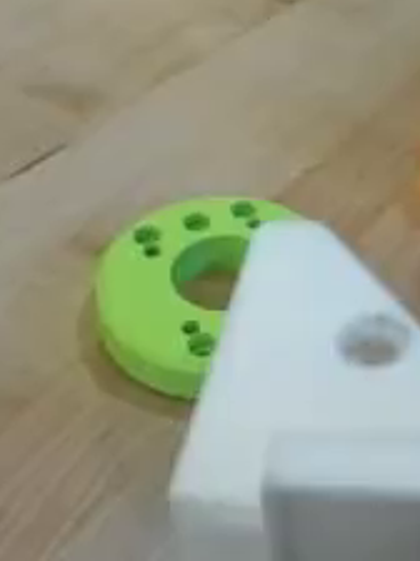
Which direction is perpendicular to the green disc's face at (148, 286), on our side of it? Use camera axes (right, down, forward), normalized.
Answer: [-0.03, -0.68, -0.73]
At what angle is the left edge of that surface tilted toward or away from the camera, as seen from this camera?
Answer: Away by 6°
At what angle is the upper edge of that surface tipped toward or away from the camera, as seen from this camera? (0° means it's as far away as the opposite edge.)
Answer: Away by 43°
